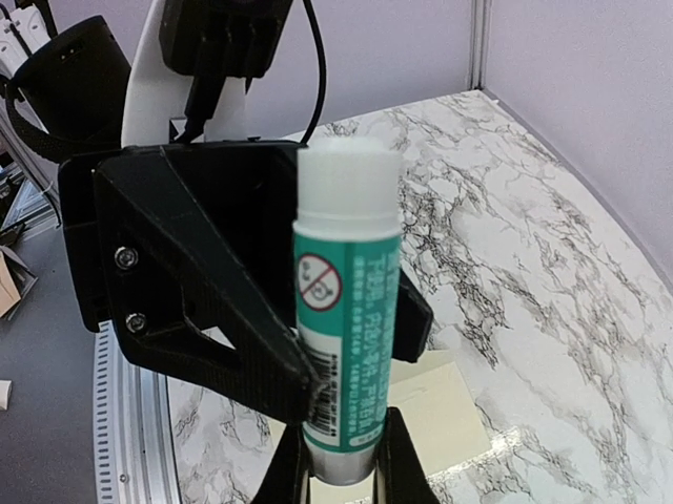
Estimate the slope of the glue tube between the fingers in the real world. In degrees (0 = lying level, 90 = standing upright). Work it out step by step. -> Ends: upper (347, 138); lower (349, 485)
Axis, lower to upper (right, down, forward): [-0.02, -0.95, -0.30]
Up: [-0.13, -0.60, -0.79]
Result: 54°
